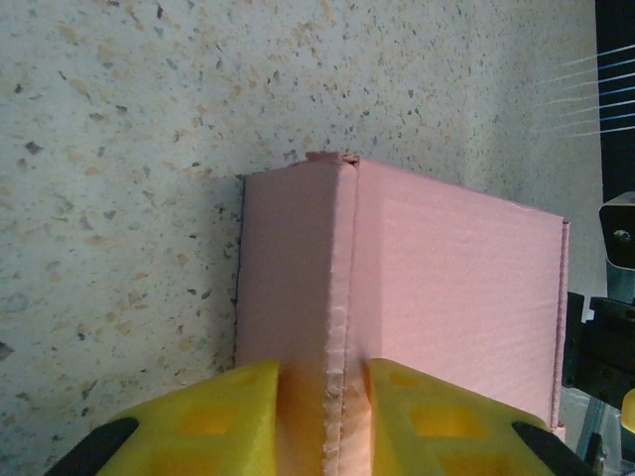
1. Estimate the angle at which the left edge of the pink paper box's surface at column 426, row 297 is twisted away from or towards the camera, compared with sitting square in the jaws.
42 degrees towards the camera
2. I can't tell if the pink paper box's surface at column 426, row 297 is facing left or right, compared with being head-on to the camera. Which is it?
Right
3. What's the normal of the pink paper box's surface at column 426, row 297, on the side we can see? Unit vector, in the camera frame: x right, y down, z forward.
[0.65, 0.01, -0.76]
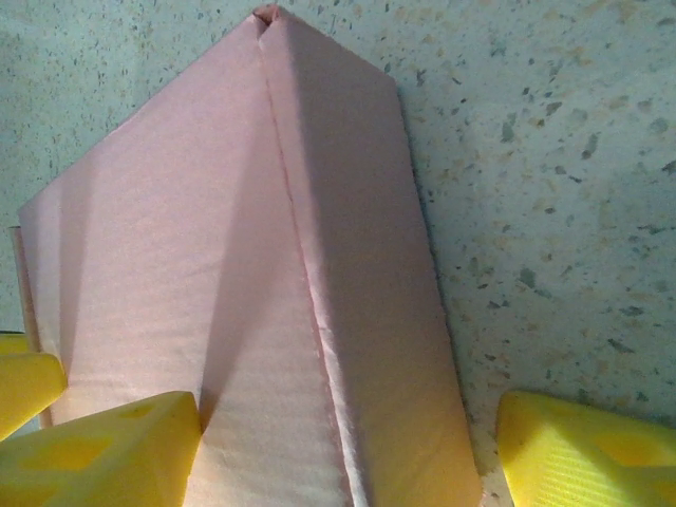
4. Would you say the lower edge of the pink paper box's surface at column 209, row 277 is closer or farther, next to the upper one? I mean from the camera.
Farther
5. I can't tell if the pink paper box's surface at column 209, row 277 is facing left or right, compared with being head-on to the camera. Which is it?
Left
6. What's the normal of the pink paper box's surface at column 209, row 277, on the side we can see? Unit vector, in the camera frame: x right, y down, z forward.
[-0.60, 0.09, -0.79]
